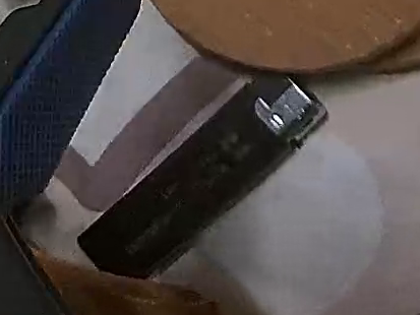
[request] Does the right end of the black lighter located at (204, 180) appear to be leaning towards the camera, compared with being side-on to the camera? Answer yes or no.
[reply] yes
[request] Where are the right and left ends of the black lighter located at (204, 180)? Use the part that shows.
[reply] (306, 82) and (100, 270)
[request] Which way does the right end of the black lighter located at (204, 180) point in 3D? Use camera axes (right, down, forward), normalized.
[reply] (0.68, -0.67, -0.29)
